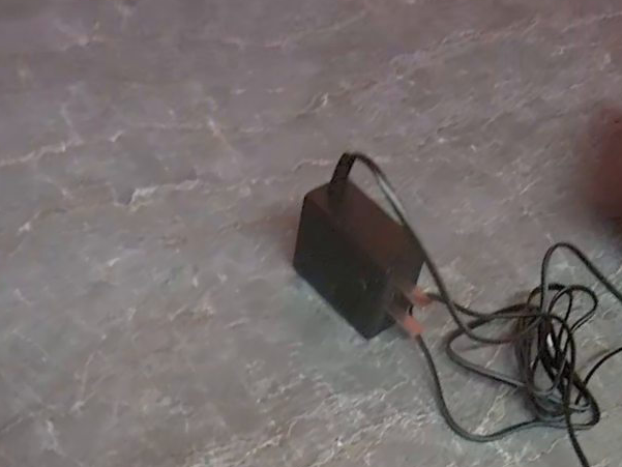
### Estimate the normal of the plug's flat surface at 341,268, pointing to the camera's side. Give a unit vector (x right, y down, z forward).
x=-0.70, y=0.29, z=-0.65

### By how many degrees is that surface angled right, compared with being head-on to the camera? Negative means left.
-46

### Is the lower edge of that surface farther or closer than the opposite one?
farther

